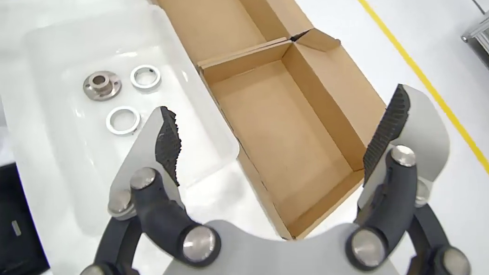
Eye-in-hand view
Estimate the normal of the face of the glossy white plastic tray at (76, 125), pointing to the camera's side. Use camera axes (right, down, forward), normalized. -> x=0.17, y=-0.24, z=-0.95
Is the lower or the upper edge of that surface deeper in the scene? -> upper
